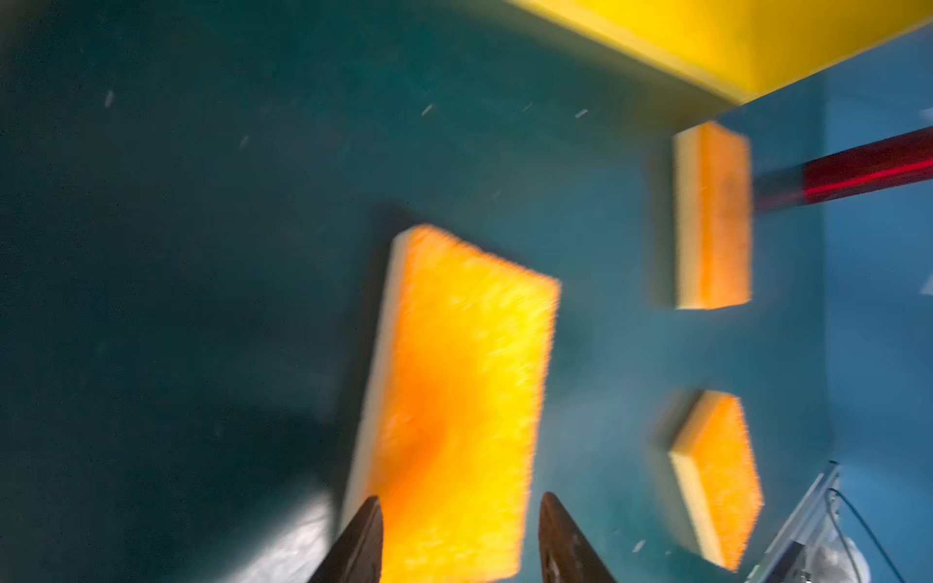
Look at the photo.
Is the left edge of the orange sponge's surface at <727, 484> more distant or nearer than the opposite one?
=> nearer
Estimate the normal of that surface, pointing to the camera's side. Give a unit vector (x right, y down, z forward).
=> x=0.50, y=-0.05, z=-0.86
